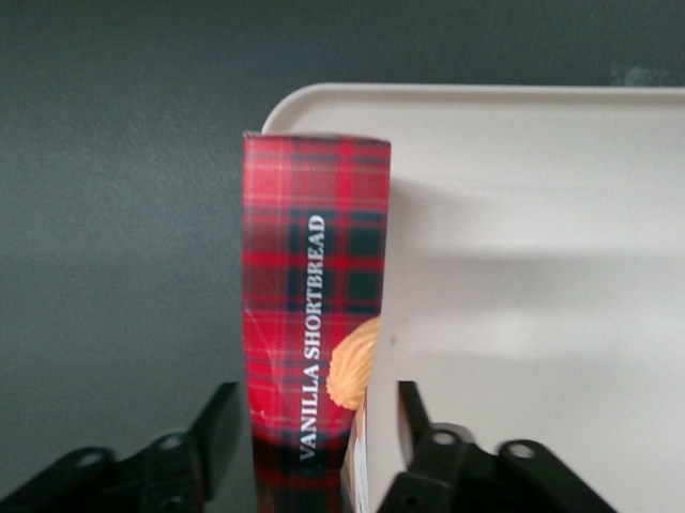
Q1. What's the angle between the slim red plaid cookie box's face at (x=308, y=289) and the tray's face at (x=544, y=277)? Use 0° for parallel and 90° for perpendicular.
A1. 1 degree

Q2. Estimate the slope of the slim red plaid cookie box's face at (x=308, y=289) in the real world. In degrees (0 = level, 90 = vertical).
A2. 1 degree

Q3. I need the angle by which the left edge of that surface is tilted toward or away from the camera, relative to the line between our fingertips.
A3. 1 degree toward

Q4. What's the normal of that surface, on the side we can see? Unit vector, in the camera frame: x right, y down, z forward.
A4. (0.02, 0.06, -1.00)

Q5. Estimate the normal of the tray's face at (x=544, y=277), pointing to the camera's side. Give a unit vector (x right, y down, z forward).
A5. (0.02, 0.07, -1.00)

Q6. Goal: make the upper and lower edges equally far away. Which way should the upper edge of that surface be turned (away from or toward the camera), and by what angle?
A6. Turn it 8 degrees away from the camera

